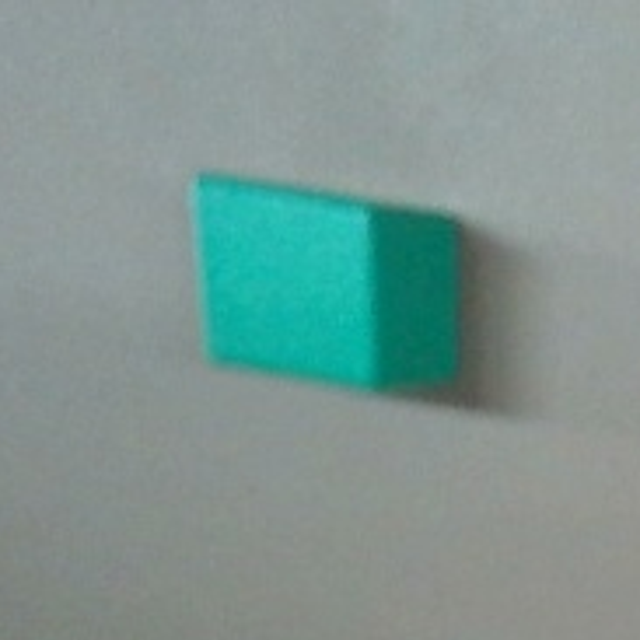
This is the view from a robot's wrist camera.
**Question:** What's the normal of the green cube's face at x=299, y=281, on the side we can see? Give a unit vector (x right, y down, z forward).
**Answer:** (-0.43, 0.05, -0.90)

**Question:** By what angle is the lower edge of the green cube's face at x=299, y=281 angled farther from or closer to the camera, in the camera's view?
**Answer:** 2° farther

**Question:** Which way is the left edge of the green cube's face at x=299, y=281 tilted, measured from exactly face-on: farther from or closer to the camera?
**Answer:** farther

